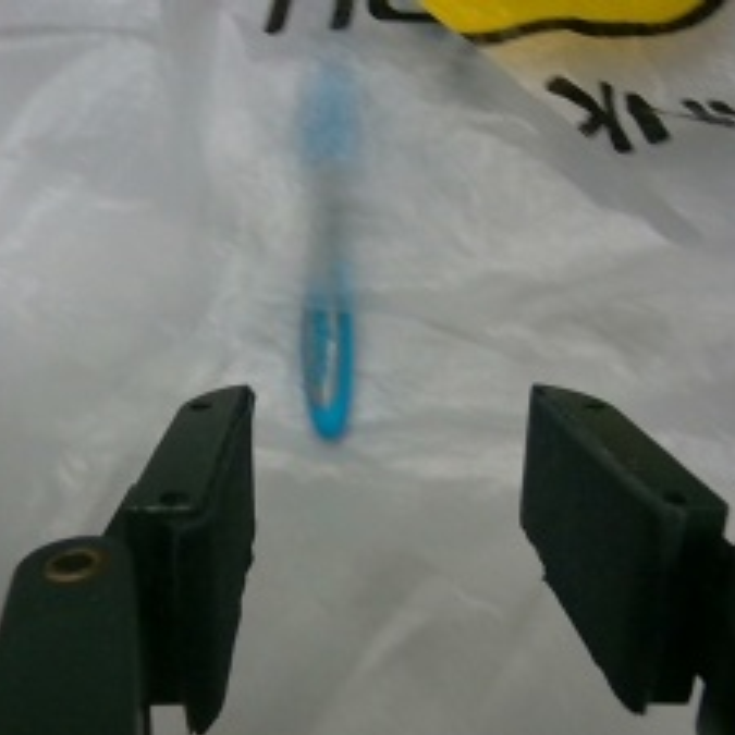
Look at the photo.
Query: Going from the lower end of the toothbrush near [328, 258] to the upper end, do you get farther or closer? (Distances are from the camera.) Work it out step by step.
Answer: Ends: upper [329, 60]; lower [326, 439]
Axis, lower to upper (right, down, forward): x=-0.02, y=-0.87, z=0.49
Result: Farther
